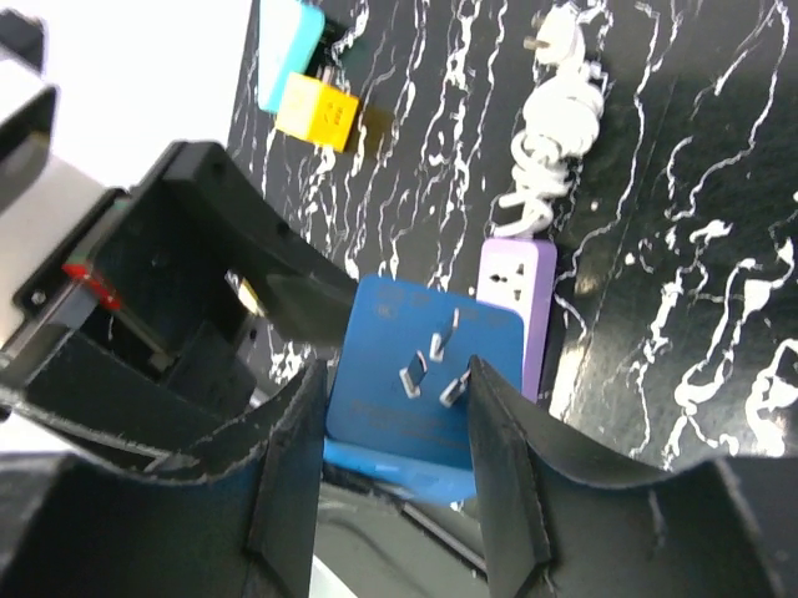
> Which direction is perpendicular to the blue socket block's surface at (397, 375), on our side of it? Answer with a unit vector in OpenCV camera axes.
x=0.18, y=-0.53, z=-0.83
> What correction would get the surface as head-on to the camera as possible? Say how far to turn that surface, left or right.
Turn it left by 11°.
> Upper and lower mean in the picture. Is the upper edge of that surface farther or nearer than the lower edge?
Farther.
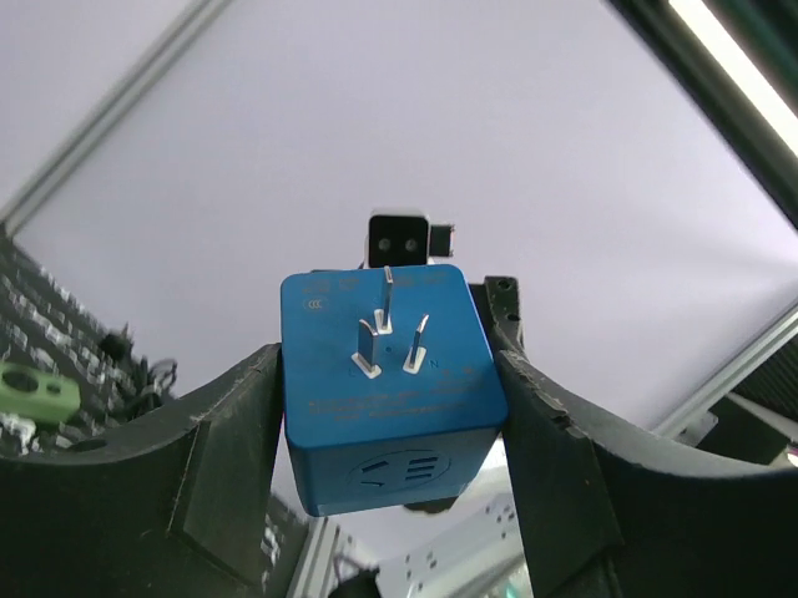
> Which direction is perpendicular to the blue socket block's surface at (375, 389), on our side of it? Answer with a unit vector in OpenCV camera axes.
x=0.09, y=-0.63, z=-0.77
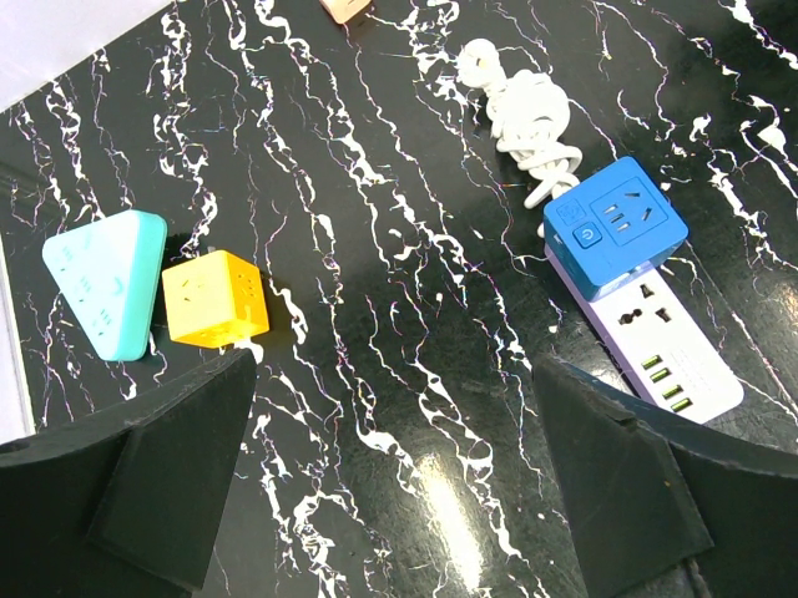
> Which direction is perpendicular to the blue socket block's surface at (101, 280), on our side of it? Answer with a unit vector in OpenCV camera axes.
x=-0.36, y=-0.09, z=-0.93
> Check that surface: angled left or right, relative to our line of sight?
Left.
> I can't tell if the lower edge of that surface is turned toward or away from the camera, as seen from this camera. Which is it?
Toward the camera.
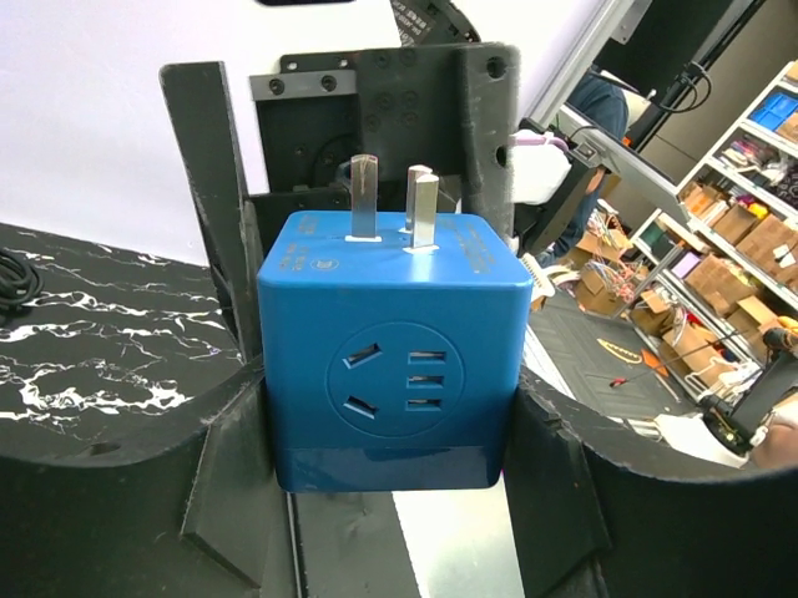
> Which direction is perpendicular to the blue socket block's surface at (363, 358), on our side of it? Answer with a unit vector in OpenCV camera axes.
x=0.06, y=0.40, z=-0.92
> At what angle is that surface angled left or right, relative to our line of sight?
0°.
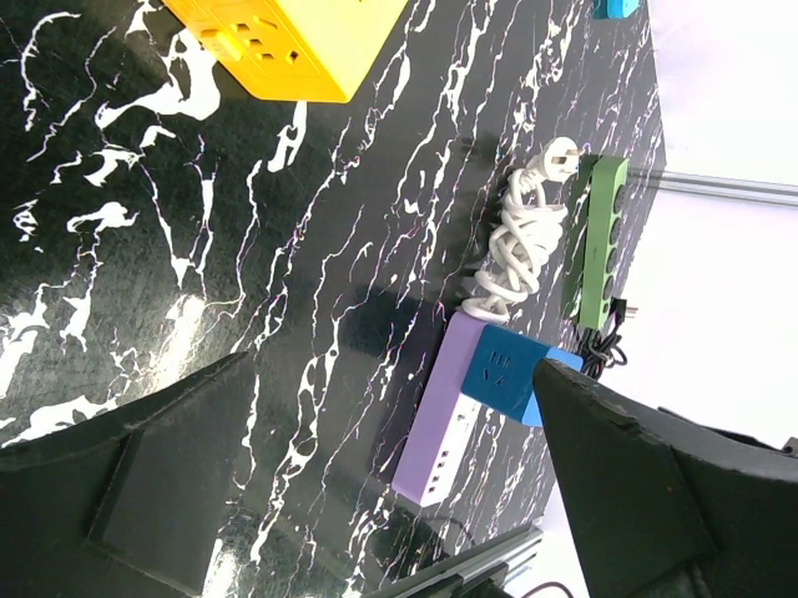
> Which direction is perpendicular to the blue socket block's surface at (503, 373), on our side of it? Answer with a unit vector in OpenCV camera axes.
x=-0.70, y=-0.19, z=-0.69
